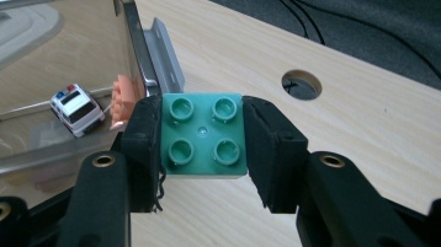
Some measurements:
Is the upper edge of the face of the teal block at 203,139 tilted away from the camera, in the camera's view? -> yes
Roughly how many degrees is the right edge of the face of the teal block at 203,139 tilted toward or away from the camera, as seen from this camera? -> 3 degrees away from the camera
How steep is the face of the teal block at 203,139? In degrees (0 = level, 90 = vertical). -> 14 degrees
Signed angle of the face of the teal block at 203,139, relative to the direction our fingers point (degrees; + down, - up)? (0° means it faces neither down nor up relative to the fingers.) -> -38
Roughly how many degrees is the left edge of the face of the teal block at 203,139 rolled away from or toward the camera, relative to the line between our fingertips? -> 2 degrees away from the camera
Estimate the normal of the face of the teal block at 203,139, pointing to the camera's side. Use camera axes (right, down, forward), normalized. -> x=0.11, y=-0.27, z=-0.96
